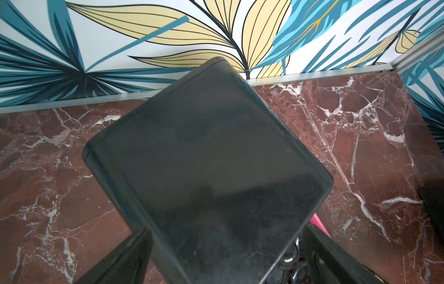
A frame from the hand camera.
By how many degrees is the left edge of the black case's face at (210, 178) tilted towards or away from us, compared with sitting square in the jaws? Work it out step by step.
Normal (right, down, forward): (0.10, -0.29, -0.95)
Line between the fingertips: (1.00, 0.00, -0.03)
Result: towards by 7°
